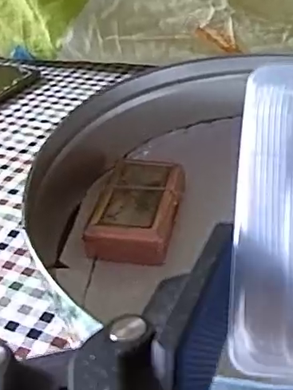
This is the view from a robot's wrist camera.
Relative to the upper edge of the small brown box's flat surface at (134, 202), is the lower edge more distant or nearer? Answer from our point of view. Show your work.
Normal (right, down, forward): [-0.08, -0.82, -0.56]
Result: Nearer
